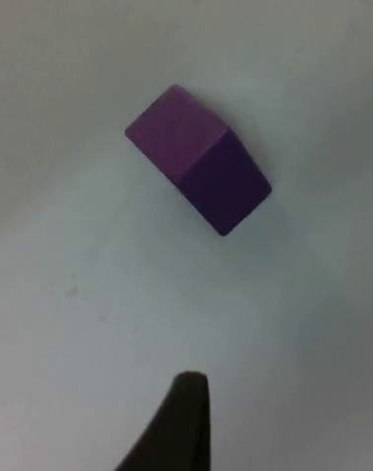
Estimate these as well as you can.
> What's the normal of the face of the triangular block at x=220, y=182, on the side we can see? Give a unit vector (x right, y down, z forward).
x=0.48, y=0.61, z=-0.63
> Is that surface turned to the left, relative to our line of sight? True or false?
false
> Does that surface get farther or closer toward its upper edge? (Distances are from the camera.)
closer
